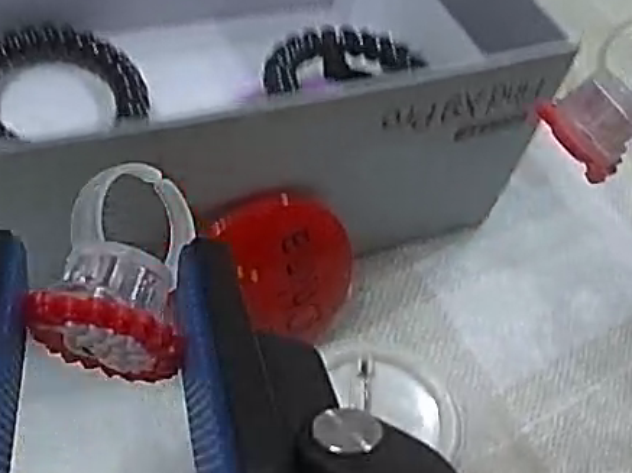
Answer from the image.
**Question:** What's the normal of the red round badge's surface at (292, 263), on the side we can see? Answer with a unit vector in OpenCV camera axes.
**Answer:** (0.53, 0.42, -0.74)

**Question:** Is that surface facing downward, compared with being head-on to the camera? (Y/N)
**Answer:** Y

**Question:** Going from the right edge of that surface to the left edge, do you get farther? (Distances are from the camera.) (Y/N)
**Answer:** N

